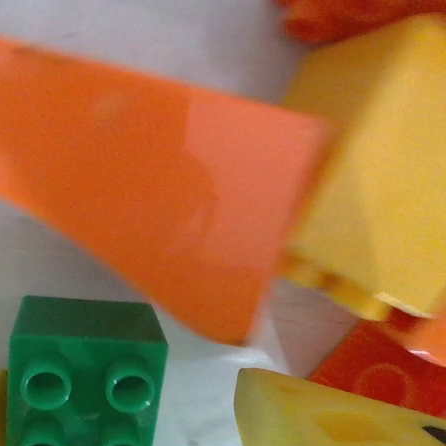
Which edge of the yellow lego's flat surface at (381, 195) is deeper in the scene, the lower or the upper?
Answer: The lower edge
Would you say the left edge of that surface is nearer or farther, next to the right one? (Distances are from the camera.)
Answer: Nearer
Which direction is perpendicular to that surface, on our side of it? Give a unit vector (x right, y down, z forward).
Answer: (0.32, 0.23, -0.92)
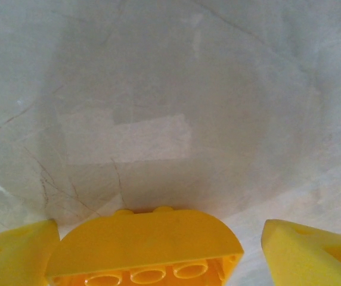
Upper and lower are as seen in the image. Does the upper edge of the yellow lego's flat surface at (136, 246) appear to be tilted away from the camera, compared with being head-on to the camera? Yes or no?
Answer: Yes
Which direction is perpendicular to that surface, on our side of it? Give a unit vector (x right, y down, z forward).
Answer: (0.05, -0.80, -0.59)
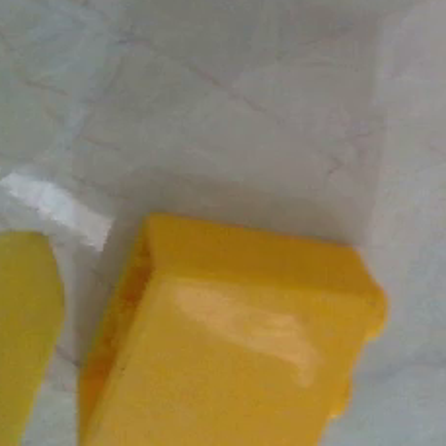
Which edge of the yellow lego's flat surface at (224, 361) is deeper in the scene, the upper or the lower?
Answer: The lower edge
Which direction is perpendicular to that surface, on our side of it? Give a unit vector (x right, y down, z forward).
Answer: (0.19, 0.51, -0.84)
